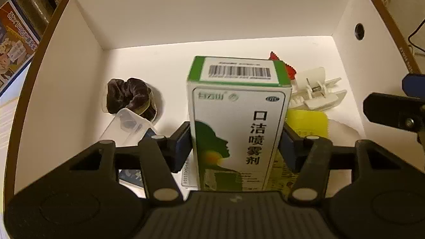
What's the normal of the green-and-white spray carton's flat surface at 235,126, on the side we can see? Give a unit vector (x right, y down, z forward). x=-0.13, y=0.58, z=-0.81
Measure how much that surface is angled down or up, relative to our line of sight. 37 degrees down
